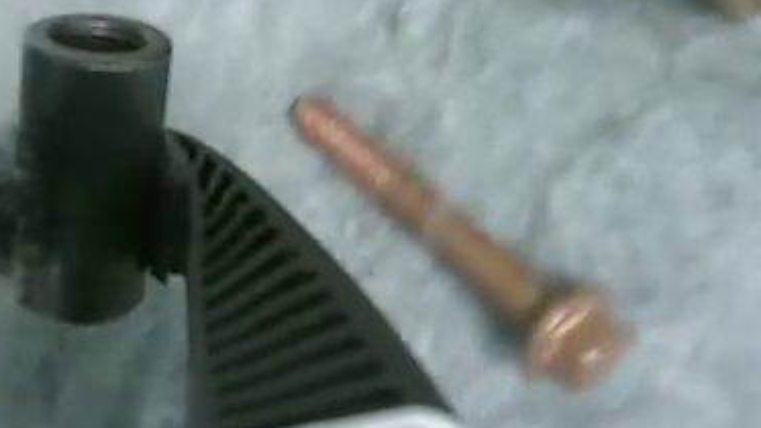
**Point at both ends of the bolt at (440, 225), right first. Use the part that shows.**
(609, 369) and (295, 102)

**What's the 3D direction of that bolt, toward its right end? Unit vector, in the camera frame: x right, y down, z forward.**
[0.71, 0.63, -0.33]

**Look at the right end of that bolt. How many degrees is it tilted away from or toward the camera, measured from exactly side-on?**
17 deg toward

